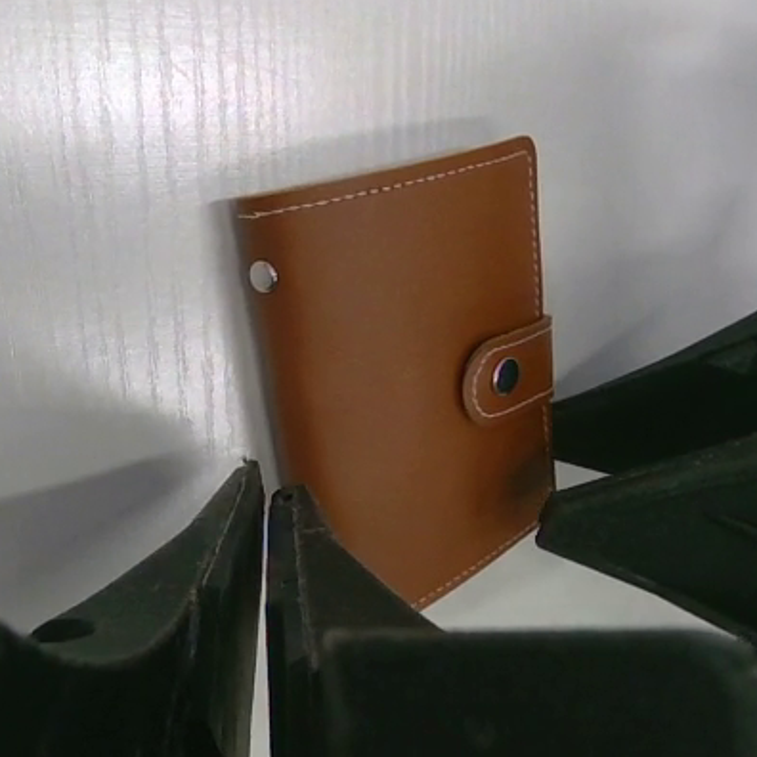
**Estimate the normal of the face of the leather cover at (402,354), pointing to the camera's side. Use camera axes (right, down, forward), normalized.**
x=0.60, y=0.16, z=-0.79

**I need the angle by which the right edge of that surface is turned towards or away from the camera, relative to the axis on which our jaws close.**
31 degrees away from the camera

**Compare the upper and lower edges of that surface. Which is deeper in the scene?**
the lower edge

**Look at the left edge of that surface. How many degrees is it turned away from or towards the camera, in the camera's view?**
39 degrees towards the camera

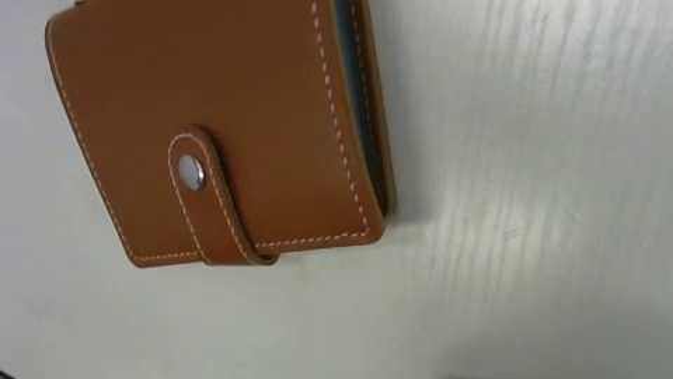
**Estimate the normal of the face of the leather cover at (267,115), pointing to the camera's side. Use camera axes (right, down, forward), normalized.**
x=-0.58, y=0.16, z=-0.80

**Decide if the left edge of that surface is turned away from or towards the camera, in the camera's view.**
away from the camera

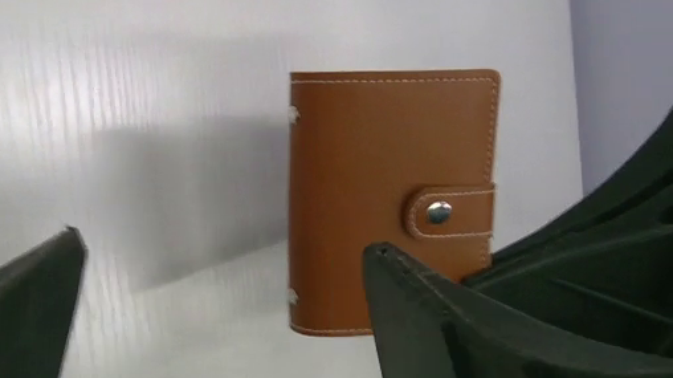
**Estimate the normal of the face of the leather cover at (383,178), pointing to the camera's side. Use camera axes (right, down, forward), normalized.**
x=0.22, y=0.19, z=-0.96

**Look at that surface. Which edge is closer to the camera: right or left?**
the left edge

